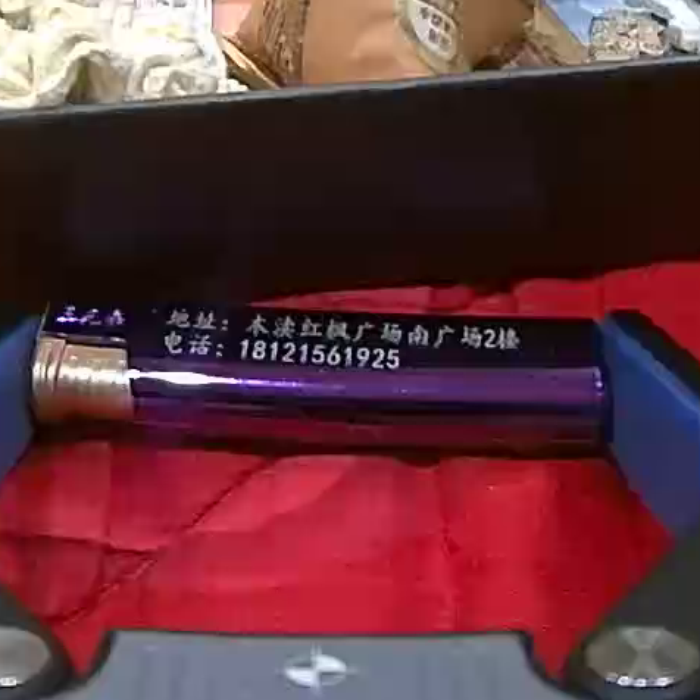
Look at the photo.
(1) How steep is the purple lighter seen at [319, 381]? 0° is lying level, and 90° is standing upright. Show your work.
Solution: Ends: right [607, 387]; left [32, 360]
Axis, left to right (right, down, forward): (1.00, 0.04, -0.03)
Up: (-0.02, -0.62, -0.79)
Result: 1 degree
